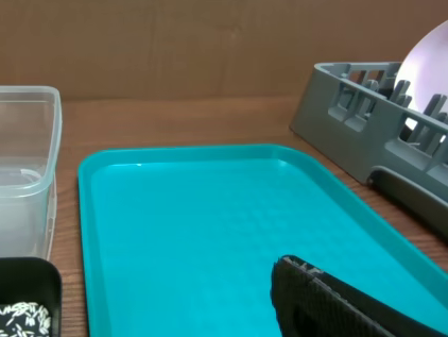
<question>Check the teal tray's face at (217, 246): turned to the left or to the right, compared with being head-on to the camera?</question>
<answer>Right</answer>
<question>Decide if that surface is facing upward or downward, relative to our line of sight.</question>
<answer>Up</answer>
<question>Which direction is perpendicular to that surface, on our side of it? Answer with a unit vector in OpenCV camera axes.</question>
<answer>x=0.20, y=-0.82, z=-0.53</answer>
